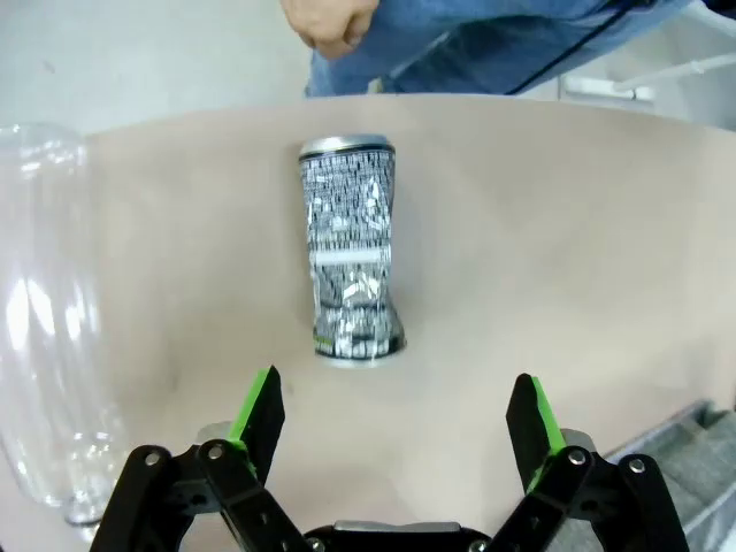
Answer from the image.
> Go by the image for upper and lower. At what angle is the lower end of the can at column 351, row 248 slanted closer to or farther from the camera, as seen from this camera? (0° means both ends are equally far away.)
Farther by 6°
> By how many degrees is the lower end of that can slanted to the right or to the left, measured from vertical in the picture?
Right by 4°
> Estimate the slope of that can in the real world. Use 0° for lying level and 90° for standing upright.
2°
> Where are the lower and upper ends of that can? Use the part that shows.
column 360, row 360 and column 343, row 135
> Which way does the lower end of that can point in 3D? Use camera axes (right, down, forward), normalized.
x=0.07, y=0.98, z=0.17
